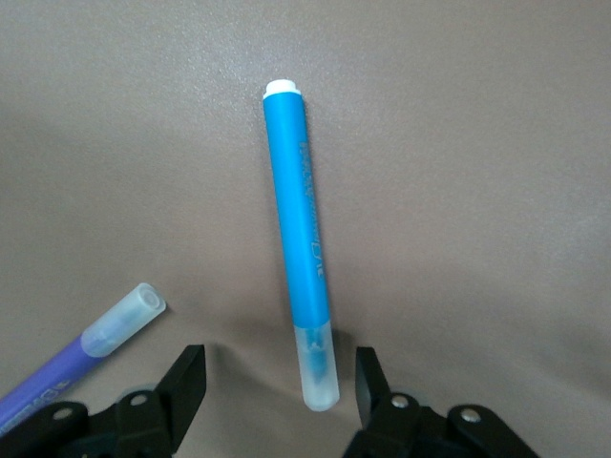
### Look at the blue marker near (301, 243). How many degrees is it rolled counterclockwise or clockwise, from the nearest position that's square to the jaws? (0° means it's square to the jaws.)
Counterclockwise by 7 deg.

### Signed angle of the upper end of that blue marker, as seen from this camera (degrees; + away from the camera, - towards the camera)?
-7

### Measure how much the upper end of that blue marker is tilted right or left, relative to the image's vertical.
Left by 8 deg.

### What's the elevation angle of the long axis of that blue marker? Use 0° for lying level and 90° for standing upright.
0 deg.

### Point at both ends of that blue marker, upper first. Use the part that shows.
(278, 80) and (324, 410)

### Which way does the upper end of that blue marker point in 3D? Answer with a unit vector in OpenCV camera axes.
(-0.13, -0.99, -0.07)

